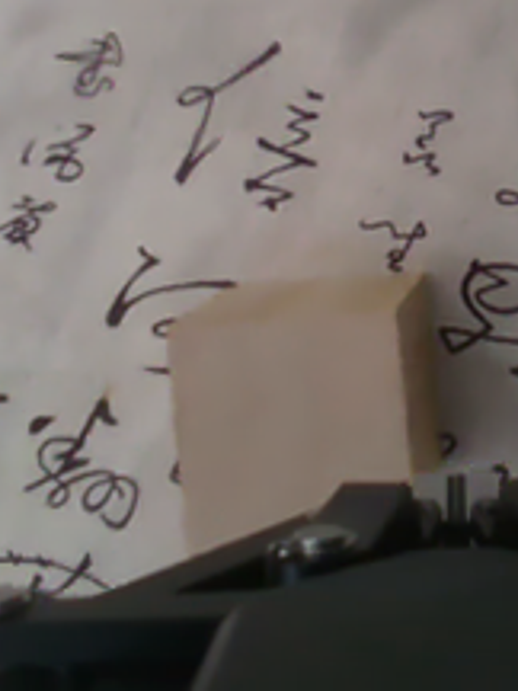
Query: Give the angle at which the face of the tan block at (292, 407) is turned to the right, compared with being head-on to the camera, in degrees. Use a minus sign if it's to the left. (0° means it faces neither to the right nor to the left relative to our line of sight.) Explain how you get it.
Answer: Normal (right, down, forward): x=-0.21, y=0.23, z=-0.95
Result: -11
